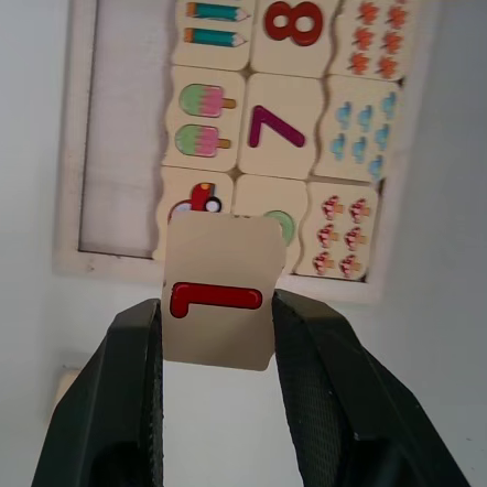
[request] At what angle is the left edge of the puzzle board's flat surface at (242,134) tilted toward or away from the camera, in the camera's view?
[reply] 9 deg toward the camera
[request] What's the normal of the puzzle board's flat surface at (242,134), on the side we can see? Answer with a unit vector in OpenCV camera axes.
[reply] x=0.16, y=0.13, z=-0.98
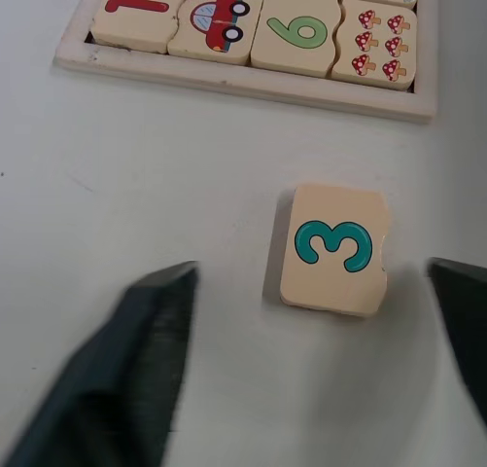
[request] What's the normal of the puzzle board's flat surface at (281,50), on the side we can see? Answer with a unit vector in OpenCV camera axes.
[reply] x=-0.02, y=-0.29, z=-0.96
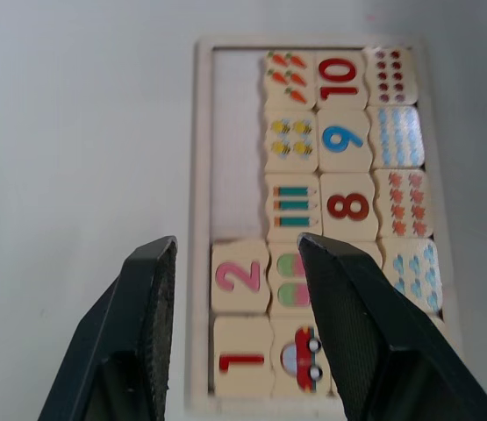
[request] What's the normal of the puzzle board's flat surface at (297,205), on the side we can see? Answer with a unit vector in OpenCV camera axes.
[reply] x=0.09, y=-0.22, z=-0.97
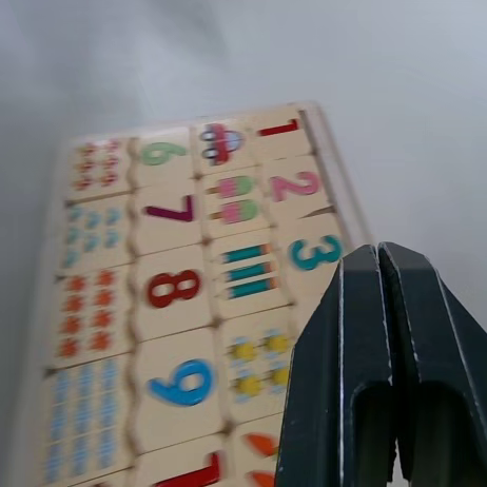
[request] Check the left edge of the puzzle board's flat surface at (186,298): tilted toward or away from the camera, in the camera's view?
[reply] away from the camera
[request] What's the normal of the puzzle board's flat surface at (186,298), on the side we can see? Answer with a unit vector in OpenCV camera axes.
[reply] x=-0.18, y=-0.54, z=-0.82
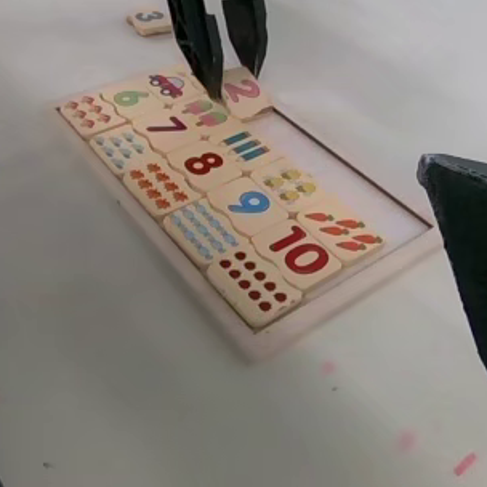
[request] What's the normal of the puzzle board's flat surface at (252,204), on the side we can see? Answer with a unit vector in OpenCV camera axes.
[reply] x=0.12, y=-0.66, z=-0.74
